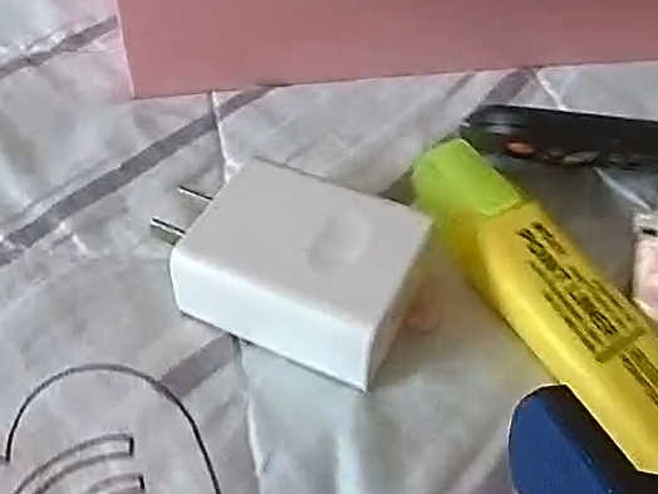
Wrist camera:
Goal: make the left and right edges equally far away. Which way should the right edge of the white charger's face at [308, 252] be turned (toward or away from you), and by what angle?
0°
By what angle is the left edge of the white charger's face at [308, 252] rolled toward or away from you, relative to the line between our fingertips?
away from me by 8°
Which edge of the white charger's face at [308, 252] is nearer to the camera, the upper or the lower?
the lower edge
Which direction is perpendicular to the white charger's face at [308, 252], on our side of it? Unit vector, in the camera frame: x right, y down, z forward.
[0.01, -0.66, -0.75]
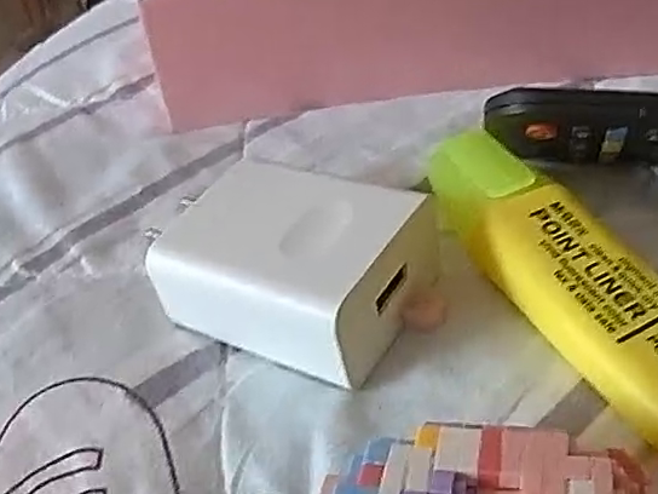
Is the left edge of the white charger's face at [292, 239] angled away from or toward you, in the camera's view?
away from me
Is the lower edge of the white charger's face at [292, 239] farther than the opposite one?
nope
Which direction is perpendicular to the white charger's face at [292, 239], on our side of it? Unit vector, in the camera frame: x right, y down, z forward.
[-0.18, -0.75, -0.64]
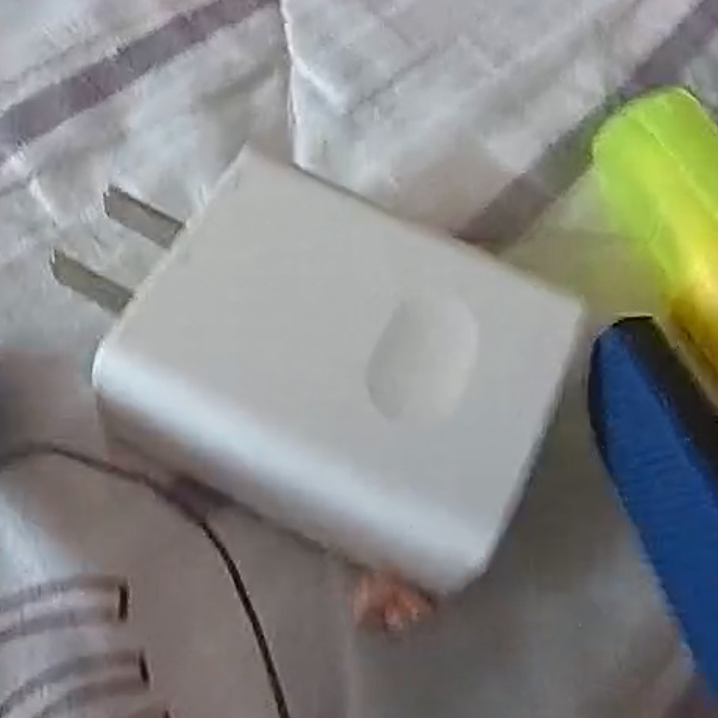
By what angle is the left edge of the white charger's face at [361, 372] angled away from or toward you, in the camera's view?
toward me by 10°
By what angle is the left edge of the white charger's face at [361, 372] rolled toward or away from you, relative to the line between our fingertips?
toward me by 5°
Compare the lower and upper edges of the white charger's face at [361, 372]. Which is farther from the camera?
the upper edge
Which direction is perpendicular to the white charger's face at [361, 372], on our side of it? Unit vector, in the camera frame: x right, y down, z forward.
[0.16, -0.43, -0.89]
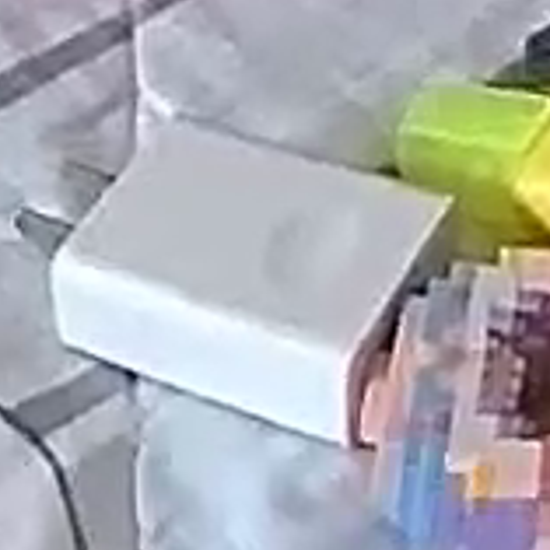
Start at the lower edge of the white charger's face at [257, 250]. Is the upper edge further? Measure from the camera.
yep
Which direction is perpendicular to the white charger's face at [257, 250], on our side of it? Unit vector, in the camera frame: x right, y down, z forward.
[-0.07, -0.65, -0.76]
